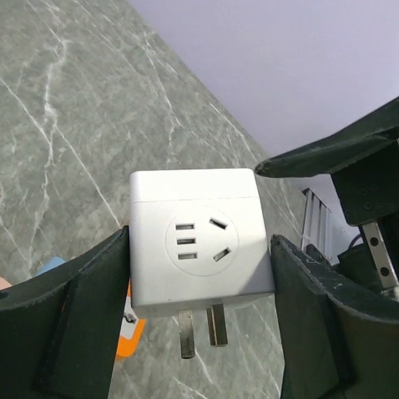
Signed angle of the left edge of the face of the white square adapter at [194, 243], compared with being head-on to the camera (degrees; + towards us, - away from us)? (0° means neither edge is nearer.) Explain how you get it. Normal (right, down, forward): [0.17, -0.41, -0.90]
Result: 9
